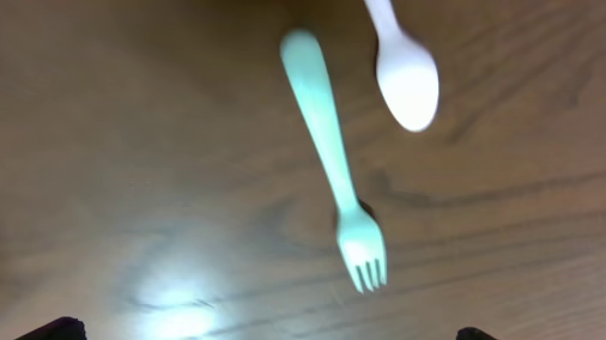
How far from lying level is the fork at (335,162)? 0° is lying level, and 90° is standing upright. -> 0°.
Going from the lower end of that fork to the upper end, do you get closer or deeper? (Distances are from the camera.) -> Closer.
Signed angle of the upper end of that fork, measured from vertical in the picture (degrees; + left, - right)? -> 17
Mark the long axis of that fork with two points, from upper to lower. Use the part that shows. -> (293,31) and (375,290)
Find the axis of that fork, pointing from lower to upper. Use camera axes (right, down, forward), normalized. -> (-0.32, -0.94, -0.14)
